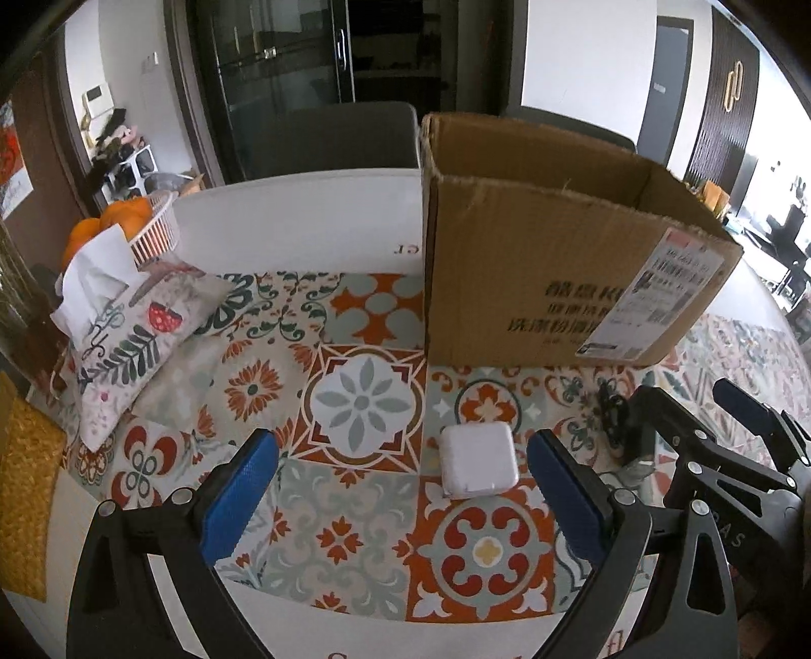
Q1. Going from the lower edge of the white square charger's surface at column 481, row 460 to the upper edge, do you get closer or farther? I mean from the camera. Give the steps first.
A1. Normal (right, down, forward): [-0.01, -0.63, -0.78]
Result: Farther.

